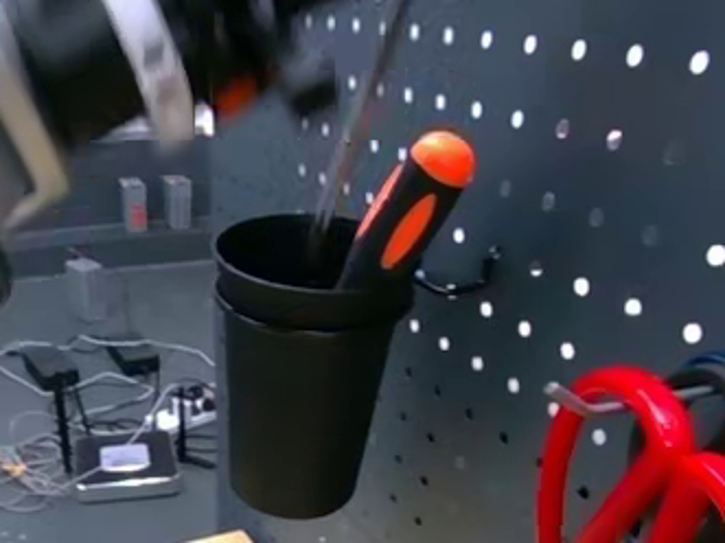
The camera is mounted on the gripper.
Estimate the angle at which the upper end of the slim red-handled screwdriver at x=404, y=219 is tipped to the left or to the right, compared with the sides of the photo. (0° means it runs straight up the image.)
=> right by 34 deg
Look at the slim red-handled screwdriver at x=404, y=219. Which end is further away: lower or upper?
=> lower
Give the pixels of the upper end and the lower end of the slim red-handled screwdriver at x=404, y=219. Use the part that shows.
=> x=460, y=137 and x=352, y=295
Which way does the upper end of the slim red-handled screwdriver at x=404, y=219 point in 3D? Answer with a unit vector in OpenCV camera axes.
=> [0.53, -0.78, -0.34]
